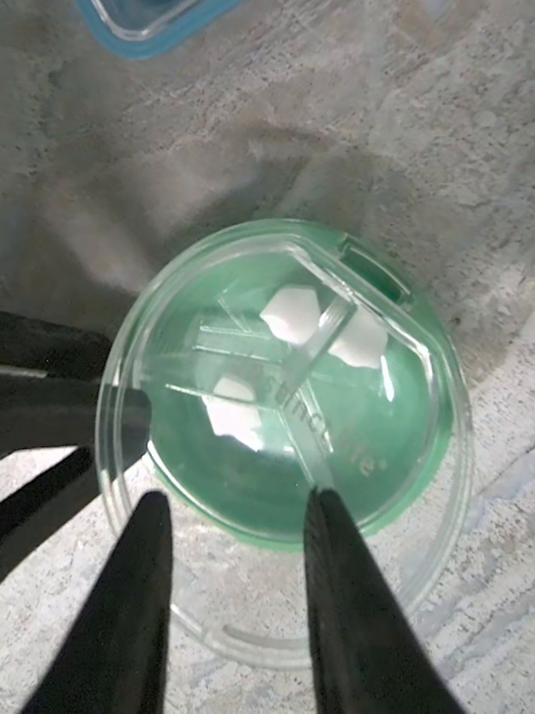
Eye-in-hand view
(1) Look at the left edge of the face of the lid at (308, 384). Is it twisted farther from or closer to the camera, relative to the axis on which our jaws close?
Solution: Farther.
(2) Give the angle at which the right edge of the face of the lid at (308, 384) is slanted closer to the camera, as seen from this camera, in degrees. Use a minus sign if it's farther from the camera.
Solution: 4
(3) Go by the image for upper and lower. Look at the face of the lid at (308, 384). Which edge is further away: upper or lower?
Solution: Lower.
